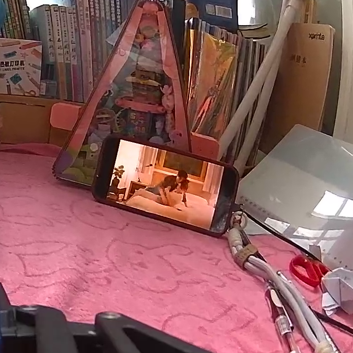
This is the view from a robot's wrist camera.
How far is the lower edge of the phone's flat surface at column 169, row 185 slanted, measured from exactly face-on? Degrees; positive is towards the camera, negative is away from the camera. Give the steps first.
Normal (right, down, forward): (0.03, -0.13, -0.99)
Result: 6

